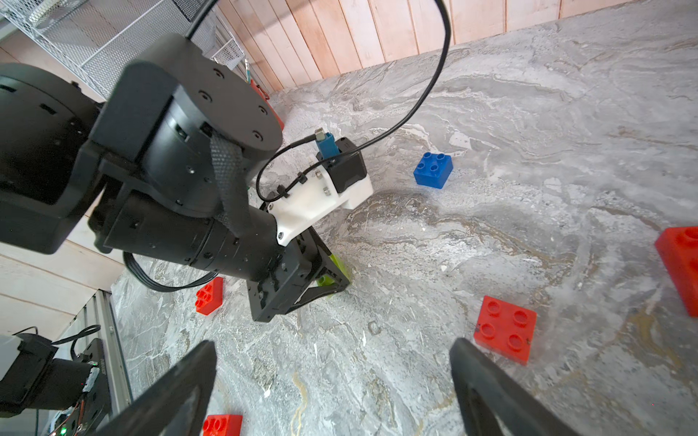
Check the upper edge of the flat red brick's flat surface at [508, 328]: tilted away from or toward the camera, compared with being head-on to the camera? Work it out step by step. Normal (right, down, forward): [-0.43, -0.54, -0.72]
Result: Away from the camera
